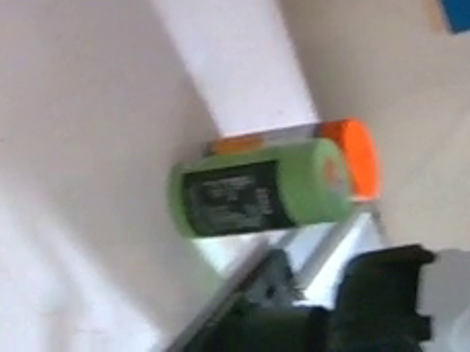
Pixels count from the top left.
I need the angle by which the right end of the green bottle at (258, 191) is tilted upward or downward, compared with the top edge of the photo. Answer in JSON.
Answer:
{"direction": "up", "degrees": 11}
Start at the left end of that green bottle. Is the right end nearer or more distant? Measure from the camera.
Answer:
Nearer.
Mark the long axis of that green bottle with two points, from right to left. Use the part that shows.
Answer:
(347, 174) and (170, 208)
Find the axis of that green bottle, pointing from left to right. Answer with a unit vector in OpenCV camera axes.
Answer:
x=0.86, y=-0.19, z=-0.47
